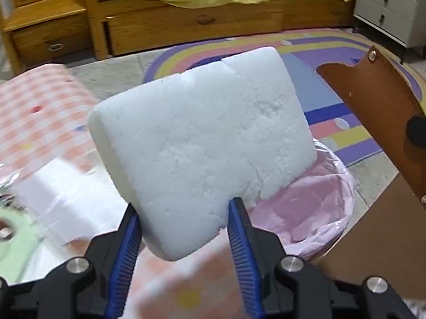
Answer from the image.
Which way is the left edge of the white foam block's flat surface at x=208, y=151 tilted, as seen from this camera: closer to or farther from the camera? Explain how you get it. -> Normal (right, down, forward): x=0.51, y=-0.09, z=-0.85
Result: Closer to the camera
